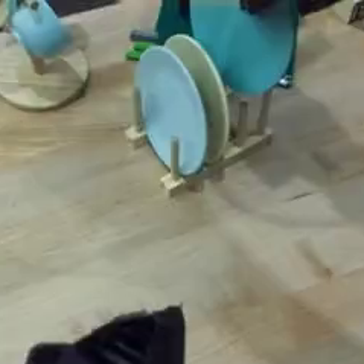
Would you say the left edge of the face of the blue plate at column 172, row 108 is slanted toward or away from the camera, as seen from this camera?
away
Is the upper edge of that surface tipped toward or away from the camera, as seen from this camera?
toward
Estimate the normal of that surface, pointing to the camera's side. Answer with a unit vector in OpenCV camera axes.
x=-0.82, y=0.30, z=-0.48
